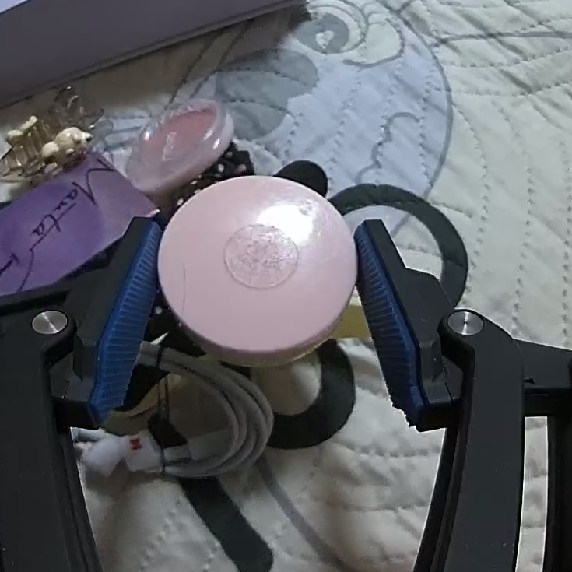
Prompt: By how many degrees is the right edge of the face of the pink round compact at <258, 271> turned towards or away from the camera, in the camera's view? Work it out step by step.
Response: Normal (right, down, forward): (-0.02, -0.32, -0.95)
Result: 4 degrees towards the camera.

